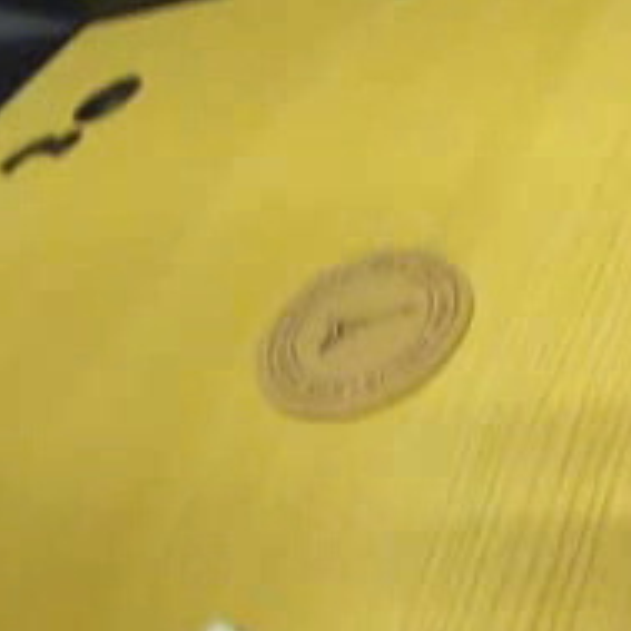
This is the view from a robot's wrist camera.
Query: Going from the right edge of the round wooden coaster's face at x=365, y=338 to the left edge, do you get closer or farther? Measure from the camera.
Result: Farther
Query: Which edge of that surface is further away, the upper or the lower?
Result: The upper edge
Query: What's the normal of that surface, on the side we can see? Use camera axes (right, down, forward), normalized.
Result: [-0.45, -0.67, -0.58]
